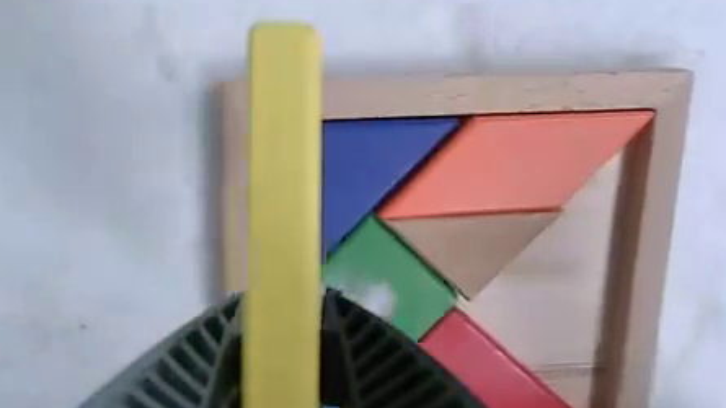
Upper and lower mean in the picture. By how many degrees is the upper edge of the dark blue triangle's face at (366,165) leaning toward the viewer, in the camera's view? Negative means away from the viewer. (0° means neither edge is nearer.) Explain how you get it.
Normal (right, down, forward): (0.24, 0.18, -0.95)
Result: 8
